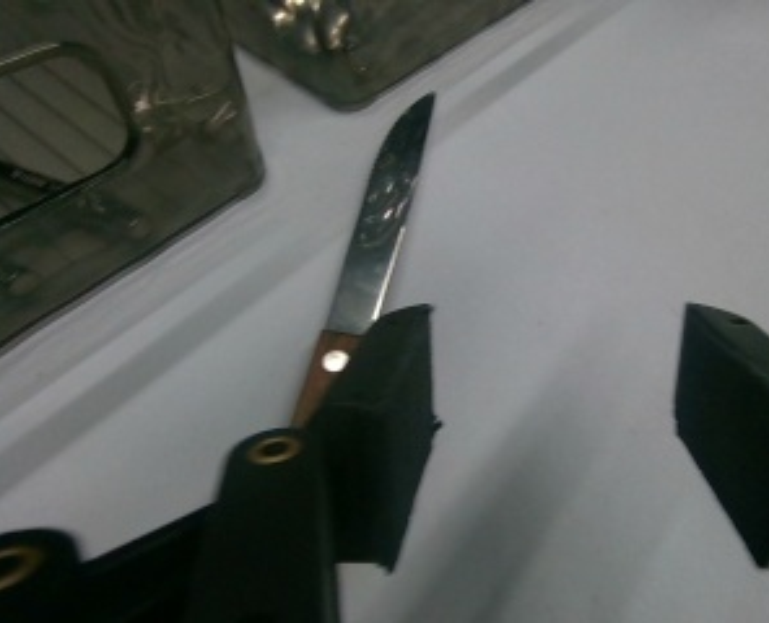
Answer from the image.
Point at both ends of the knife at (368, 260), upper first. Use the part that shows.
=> (427, 92) and (309, 428)
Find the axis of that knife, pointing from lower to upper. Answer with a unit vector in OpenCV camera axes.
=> (0.24, -0.81, 0.54)
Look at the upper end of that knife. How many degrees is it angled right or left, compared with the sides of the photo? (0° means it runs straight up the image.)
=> 19 degrees right
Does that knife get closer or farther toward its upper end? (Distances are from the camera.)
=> Farther
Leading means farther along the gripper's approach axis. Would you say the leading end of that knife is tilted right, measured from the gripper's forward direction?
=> Yes
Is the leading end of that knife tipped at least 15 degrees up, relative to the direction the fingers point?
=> Yes
